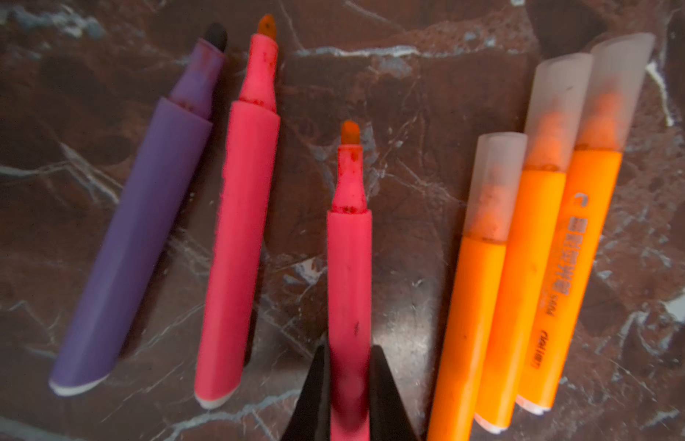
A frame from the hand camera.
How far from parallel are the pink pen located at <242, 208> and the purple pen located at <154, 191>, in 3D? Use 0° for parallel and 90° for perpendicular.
16°
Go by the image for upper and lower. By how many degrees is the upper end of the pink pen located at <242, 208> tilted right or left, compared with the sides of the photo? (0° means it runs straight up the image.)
Right by 8°
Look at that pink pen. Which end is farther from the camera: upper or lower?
Lower
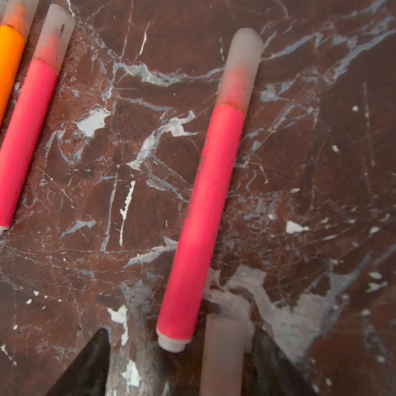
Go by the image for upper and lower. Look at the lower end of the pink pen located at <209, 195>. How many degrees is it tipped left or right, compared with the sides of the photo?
Left by 14°
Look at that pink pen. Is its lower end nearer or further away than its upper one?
Nearer
